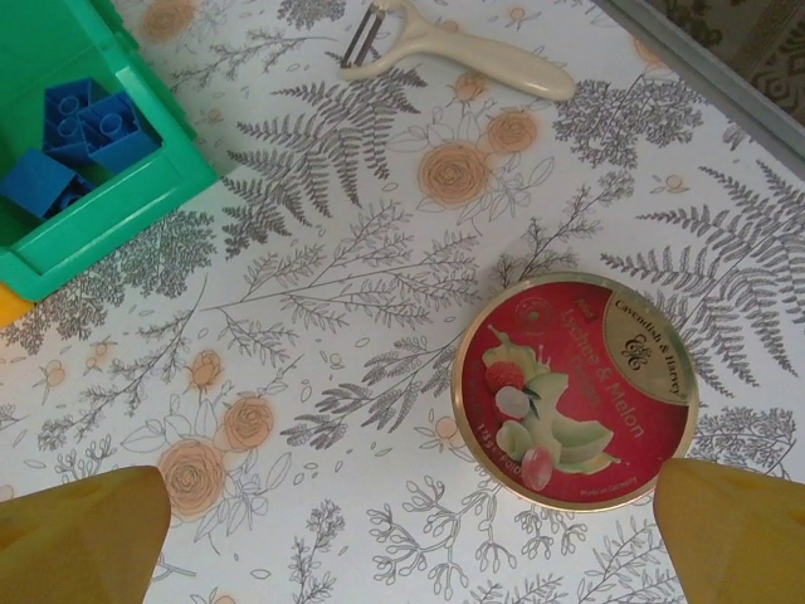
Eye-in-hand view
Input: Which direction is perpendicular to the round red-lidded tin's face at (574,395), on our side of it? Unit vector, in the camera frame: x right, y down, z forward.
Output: (-0.14, -0.24, -0.96)
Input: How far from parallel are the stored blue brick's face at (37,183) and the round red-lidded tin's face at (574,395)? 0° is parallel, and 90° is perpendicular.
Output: 2°
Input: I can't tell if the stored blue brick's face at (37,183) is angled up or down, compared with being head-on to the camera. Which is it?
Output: Up
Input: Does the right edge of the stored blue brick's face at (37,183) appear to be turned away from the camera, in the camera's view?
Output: No
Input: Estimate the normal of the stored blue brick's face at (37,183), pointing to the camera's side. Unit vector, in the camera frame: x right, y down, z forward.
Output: (-0.12, -0.26, -0.96)
